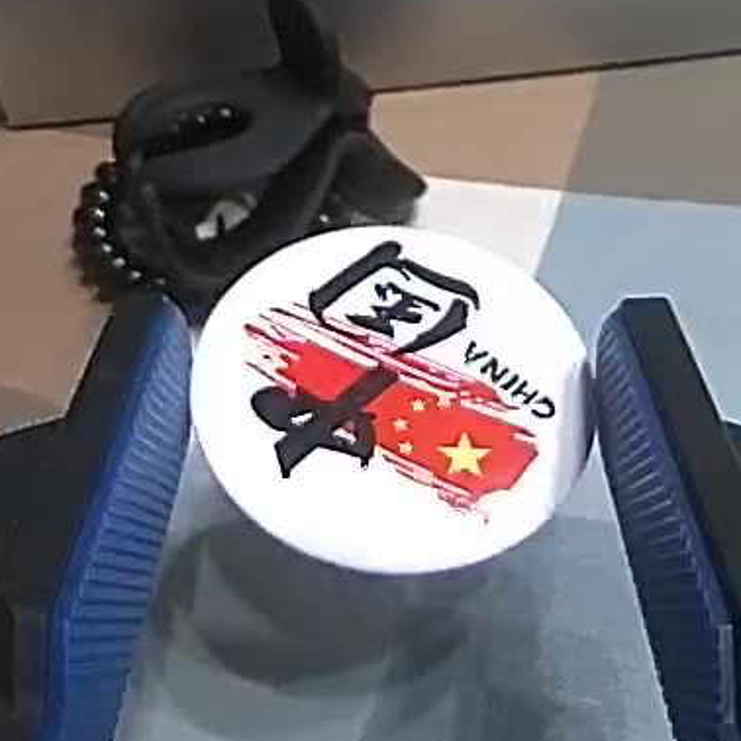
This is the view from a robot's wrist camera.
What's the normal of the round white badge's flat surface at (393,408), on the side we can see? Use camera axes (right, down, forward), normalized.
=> [0.02, -0.45, -0.89]
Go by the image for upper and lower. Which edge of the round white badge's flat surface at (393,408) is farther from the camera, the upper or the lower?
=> upper
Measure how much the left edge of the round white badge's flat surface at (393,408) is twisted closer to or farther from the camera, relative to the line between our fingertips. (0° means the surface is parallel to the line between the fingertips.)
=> closer by 2°
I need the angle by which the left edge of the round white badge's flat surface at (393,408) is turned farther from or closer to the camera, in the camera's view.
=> closer by 2°
